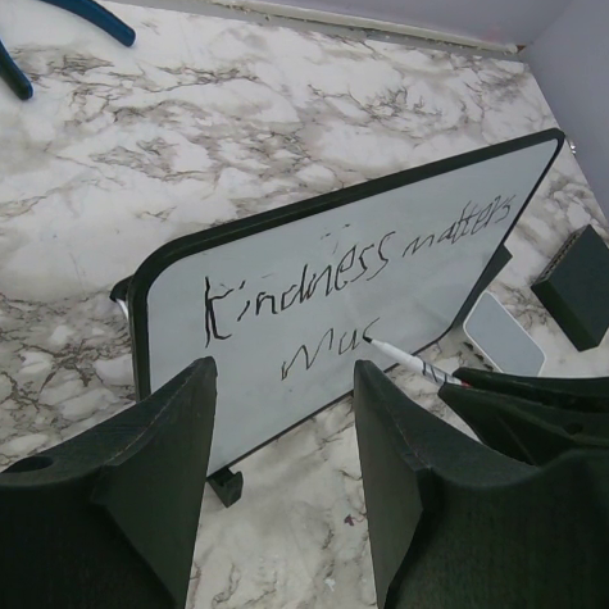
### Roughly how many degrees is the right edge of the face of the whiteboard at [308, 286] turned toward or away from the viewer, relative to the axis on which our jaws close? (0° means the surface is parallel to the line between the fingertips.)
away by 38 degrees

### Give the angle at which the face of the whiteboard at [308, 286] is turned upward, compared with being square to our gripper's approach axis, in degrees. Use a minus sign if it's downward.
-5

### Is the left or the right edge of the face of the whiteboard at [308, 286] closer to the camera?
left

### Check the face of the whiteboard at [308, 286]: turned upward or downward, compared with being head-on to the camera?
down

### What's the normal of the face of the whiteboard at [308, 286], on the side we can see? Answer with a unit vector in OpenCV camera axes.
[0.61, 0.65, -0.46]

